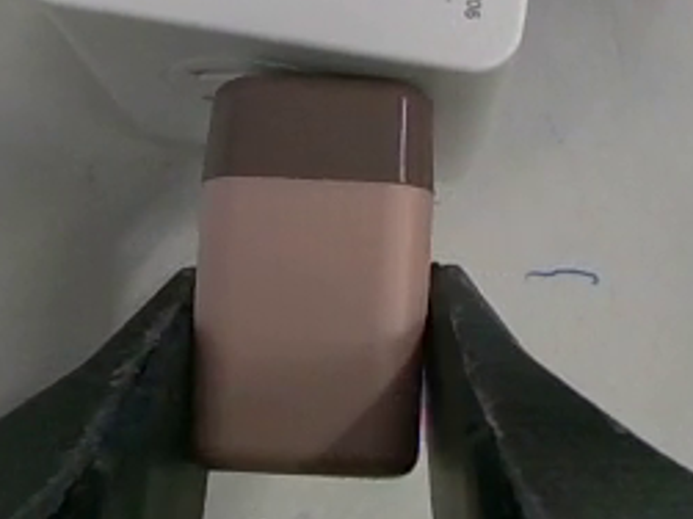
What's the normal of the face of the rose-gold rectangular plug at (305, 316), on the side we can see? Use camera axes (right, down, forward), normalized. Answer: (-0.04, -0.01, -1.00)
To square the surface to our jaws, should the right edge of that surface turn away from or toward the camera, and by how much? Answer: turn it 1 degree away from the camera
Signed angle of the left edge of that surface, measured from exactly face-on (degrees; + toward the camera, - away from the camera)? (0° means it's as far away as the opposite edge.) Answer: -5
